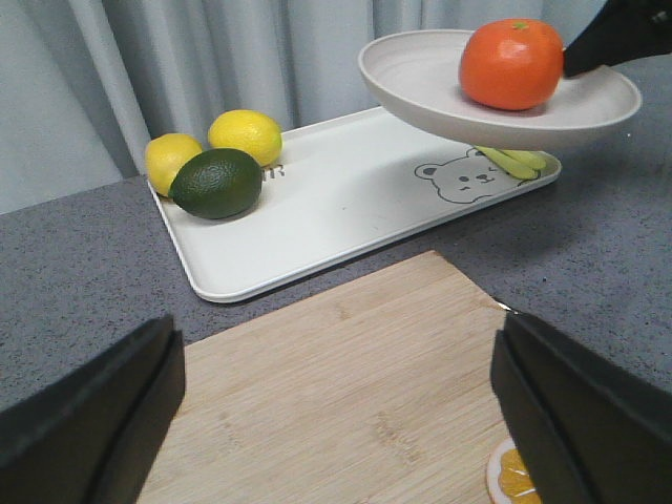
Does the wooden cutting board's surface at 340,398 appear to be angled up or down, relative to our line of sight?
Up.
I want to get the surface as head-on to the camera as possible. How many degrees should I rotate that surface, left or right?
Turn it 5 deg right.
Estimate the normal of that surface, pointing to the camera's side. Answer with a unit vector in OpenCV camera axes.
(-0.08, -0.81, -0.59)
